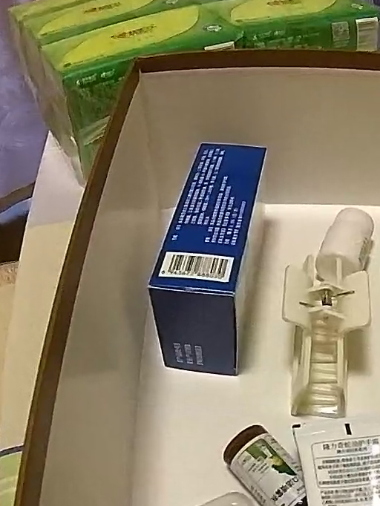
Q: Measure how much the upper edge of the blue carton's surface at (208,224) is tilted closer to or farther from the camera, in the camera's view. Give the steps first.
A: Normal (right, down, forward): (-0.09, -0.71, -0.70)
Result: 49° farther from the camera
